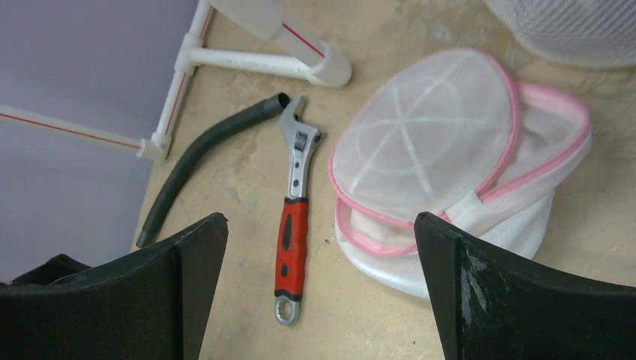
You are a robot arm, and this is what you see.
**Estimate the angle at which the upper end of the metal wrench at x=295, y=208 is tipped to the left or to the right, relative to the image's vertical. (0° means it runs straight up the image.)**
4 degrees to the right

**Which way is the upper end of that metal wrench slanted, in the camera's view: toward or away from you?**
away from me

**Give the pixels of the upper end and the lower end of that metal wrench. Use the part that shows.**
x=302, y=97 and x=288, y=325

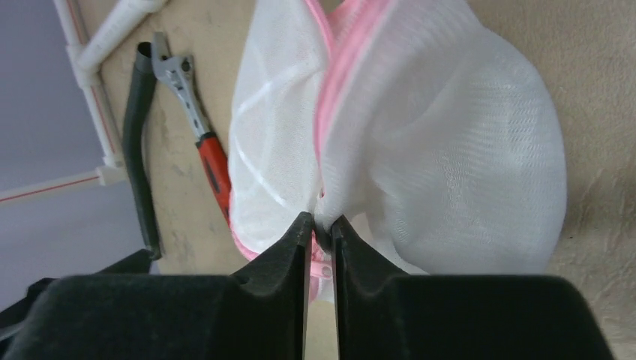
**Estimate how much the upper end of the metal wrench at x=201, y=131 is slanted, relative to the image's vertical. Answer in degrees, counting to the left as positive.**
22

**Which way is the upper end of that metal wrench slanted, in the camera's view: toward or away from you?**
away from me

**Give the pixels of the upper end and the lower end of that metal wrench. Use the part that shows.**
x=159, y=31 and x=237, y=218

